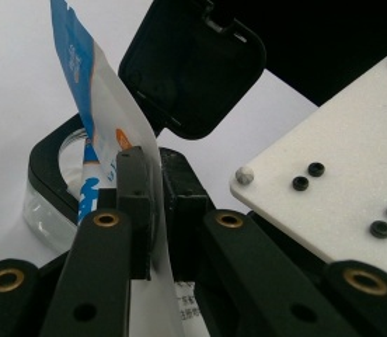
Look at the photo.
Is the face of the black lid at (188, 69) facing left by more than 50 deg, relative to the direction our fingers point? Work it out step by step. Normal (right, down, forward): (-0.28, 0.45, -0.85)
Fingers: (-0.23, -0.30, 0.93)
Result: No
